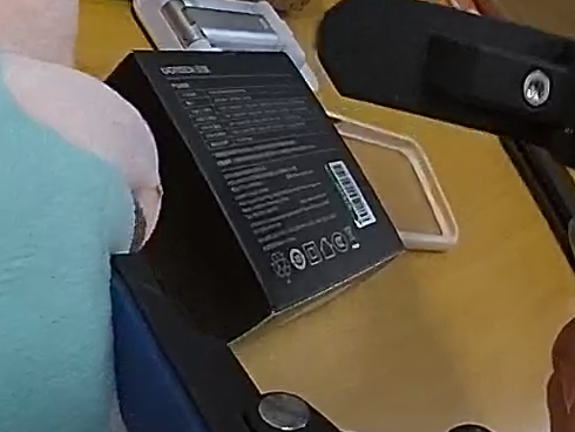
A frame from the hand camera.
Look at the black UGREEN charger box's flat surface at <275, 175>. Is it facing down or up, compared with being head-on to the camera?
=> up
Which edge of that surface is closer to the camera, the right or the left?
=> left
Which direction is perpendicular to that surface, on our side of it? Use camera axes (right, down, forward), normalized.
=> (0.65, -0.50, -0.57)
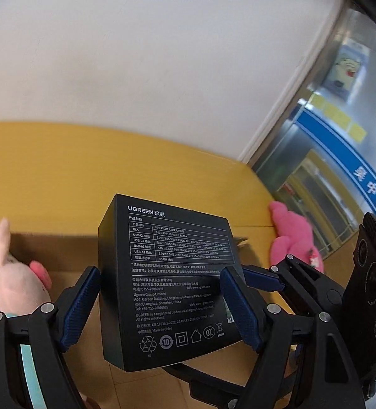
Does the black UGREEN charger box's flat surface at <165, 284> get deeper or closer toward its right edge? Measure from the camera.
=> deeper
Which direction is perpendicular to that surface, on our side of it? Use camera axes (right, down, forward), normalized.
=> (0.56, -0.48, -0.67)
